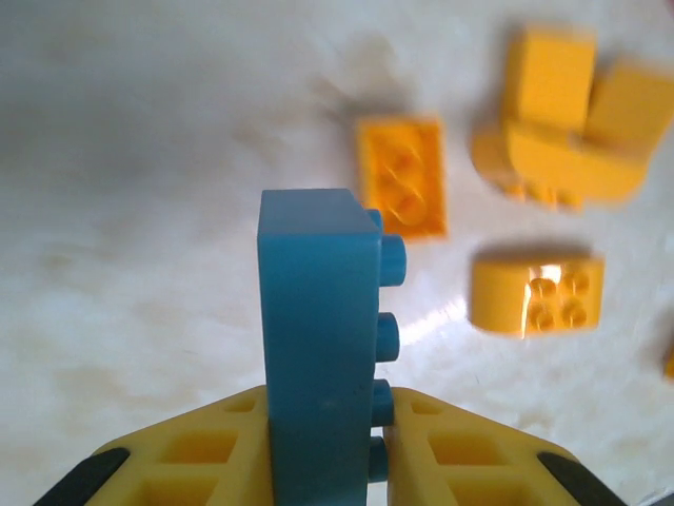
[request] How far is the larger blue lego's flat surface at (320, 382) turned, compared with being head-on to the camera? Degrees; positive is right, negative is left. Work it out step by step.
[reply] Normal (right, down, forward): (0.08, 0.28, -0.96)
Result: 3
